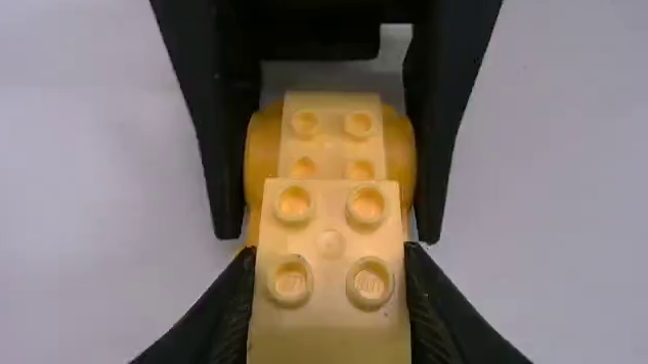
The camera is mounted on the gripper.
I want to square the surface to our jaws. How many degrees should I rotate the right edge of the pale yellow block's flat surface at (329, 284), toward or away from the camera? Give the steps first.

Normal (right, down, forward): [-0.03, -0.33, -0.95]
Line between the fingertips: [1.00, 0.00, -0.02]
Result: turn it 1° away from the camera

